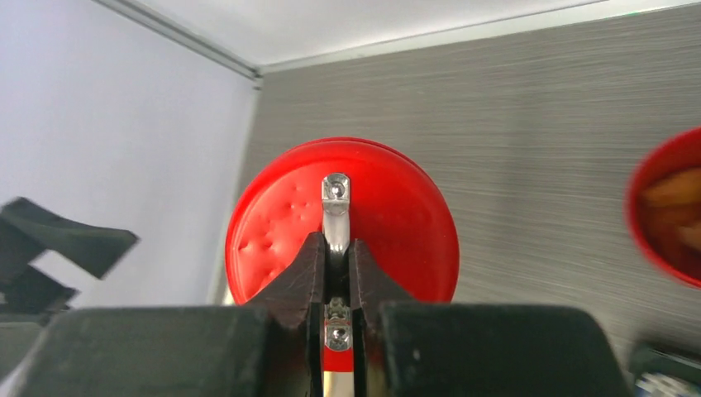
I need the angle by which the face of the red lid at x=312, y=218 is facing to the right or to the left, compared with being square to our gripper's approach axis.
3° to the left
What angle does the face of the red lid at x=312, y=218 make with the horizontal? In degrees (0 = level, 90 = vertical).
40°
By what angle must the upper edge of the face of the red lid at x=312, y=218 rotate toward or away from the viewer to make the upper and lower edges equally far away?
Turn it 8° away from the viewer
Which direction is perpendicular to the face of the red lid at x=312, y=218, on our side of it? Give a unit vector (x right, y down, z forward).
(-0.02, 0.08, -1.00)
